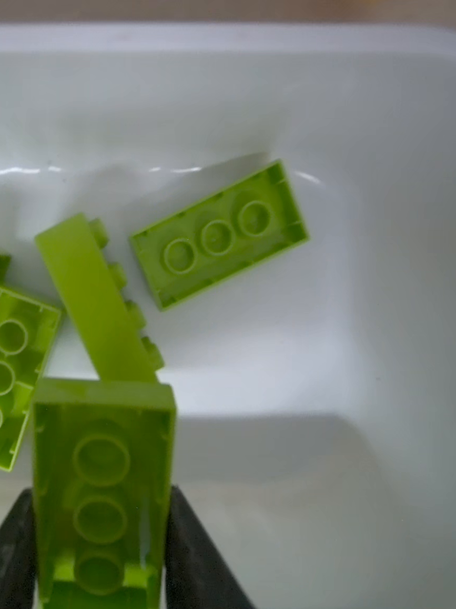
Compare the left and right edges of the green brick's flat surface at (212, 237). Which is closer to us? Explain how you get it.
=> Normal (right, down, forward): [0.32, 0.06, -0.95]
Result: The left edge.
